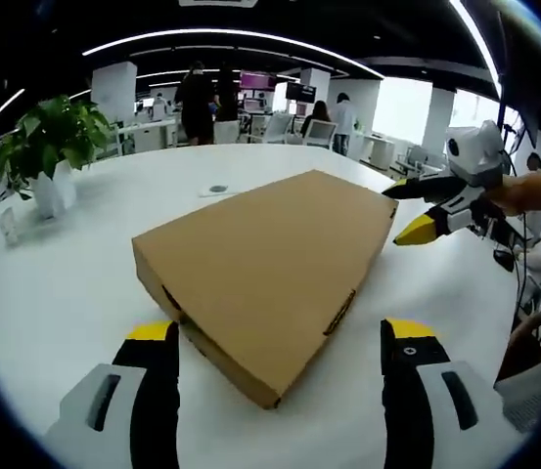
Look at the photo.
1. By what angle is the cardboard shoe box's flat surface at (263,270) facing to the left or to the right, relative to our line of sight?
6° right.
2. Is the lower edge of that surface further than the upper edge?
No.
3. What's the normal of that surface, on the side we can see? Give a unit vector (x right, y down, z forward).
x=0.09, y=-0.82, z=-0.57
